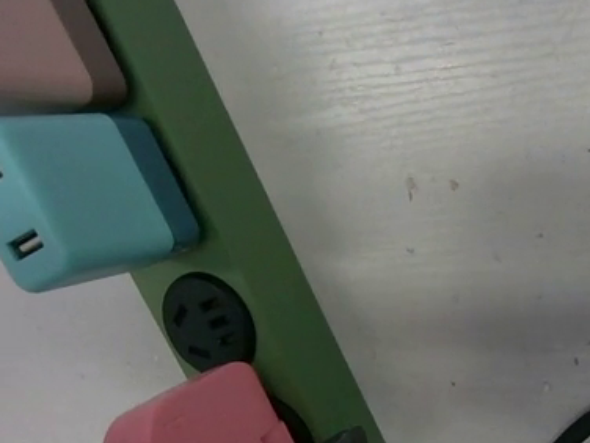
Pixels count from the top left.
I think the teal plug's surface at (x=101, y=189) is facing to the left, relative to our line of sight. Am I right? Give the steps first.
Normal (right, down, forward): x=0.70, y=-0.34, z=-0.63
Result: no
